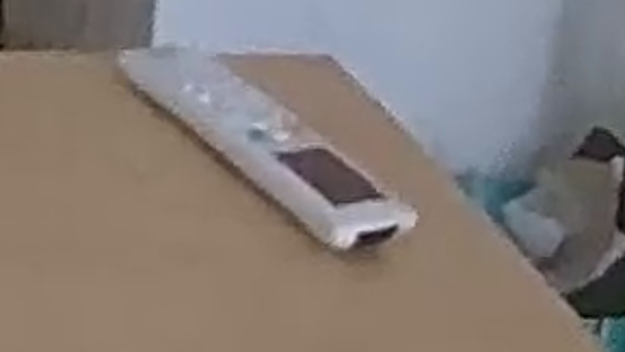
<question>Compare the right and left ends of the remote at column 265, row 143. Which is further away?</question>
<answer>left</answer>
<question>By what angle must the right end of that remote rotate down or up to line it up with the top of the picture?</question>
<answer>turn it 38 degrees up</answer>
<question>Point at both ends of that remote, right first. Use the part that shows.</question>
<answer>column 395, row 251 and column 130, row 40</answer>
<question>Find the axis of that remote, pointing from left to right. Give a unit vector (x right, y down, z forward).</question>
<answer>x=0.60, y=0.44, z=-0.67</answer>
